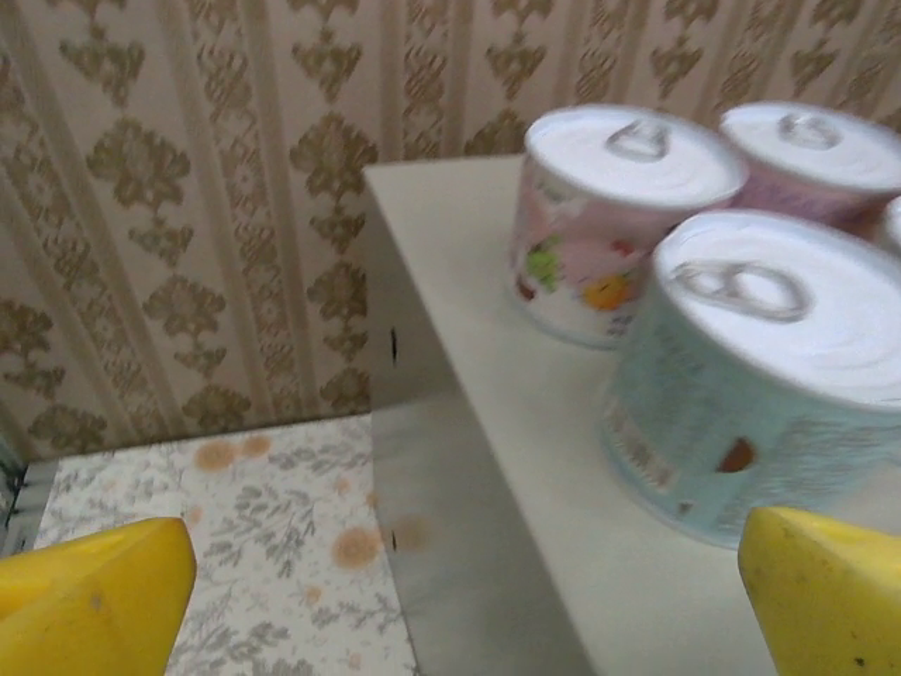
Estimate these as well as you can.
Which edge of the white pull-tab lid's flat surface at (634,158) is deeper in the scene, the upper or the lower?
Upper
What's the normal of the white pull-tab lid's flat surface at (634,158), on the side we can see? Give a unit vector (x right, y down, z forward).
x=0.07, y=-0.72, z=-0.69
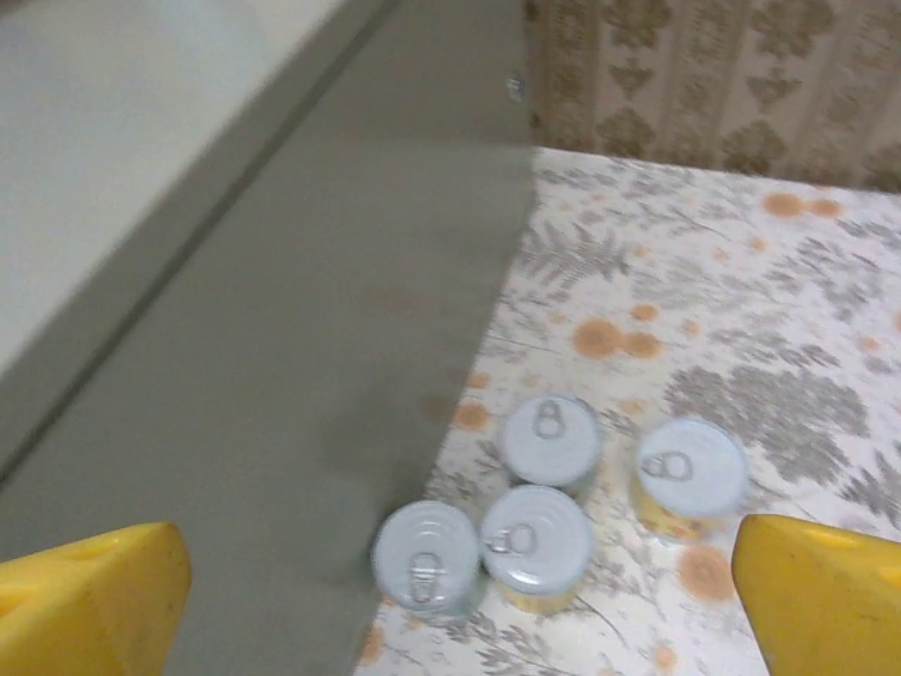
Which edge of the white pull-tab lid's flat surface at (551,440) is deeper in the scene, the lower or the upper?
Upper
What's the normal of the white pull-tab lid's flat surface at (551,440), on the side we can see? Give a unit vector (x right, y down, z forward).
x=-0.18, y=-0.58, z=-0.80
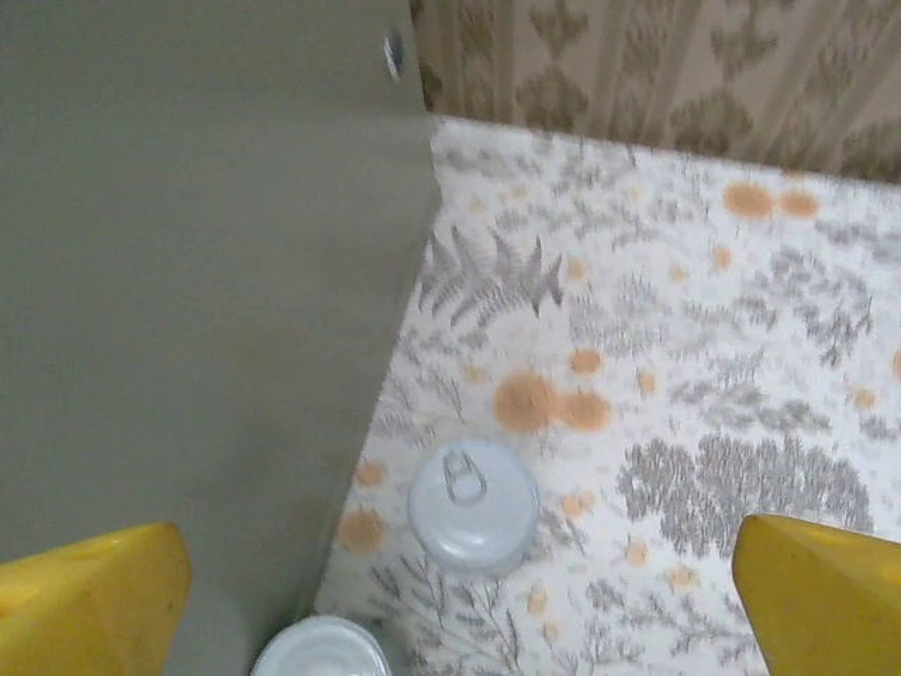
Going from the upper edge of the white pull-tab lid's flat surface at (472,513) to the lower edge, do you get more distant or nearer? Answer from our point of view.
Nearer
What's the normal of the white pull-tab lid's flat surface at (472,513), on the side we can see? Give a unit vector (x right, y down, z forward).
x=-0.12, y=-0.49, z=-0.87
